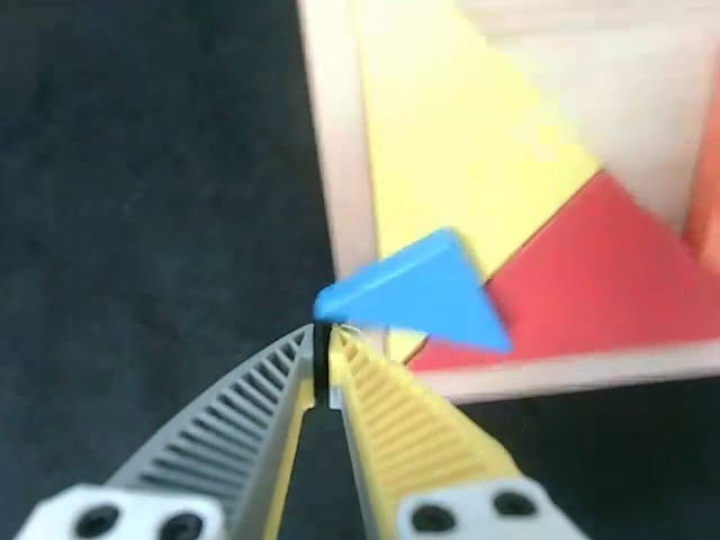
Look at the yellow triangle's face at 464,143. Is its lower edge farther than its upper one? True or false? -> True
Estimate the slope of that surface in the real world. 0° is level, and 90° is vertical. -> 1°
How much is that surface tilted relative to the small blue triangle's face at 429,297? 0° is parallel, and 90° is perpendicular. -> 5°
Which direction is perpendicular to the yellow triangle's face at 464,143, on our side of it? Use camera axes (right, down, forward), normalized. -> x=-0.01, y=0.43, z=-0.90
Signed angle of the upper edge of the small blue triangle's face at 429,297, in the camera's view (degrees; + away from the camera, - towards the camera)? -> -33
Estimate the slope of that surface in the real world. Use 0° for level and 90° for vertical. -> 4°
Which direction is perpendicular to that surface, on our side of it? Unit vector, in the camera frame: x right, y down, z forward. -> x=0.01, y=0.50, z=-0.87
